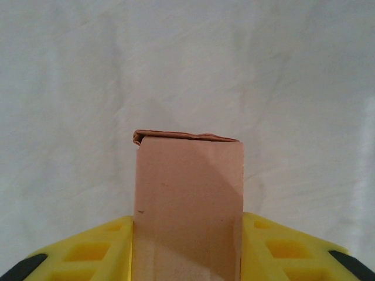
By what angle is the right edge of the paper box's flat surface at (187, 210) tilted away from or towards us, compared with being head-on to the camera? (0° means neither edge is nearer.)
3° away

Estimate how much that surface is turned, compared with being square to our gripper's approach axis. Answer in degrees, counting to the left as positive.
-3

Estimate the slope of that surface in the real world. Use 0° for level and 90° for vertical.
15°

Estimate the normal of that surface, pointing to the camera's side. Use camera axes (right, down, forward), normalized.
(0.05, -0.12, -0.99)

